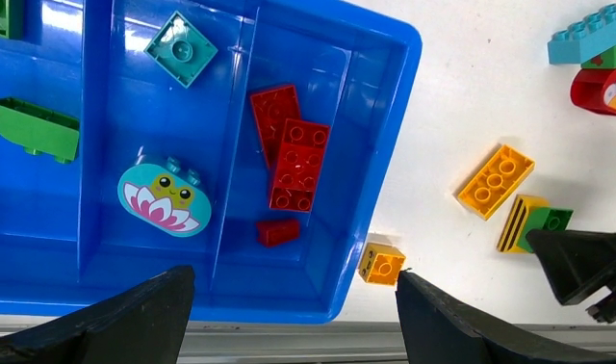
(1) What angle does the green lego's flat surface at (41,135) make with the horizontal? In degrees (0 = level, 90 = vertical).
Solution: 4°
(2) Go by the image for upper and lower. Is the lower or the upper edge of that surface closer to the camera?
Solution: The upper edge
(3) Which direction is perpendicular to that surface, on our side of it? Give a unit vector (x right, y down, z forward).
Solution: (0.24, 0.32, -0.92)
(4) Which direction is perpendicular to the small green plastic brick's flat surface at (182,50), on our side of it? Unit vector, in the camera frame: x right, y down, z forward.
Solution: (0.21, 0.32, -0.93)
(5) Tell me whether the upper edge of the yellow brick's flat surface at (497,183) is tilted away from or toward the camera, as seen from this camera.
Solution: Away from the camera
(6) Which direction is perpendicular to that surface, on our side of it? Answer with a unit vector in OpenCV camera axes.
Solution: (-0.38, -0.23, -0.90)
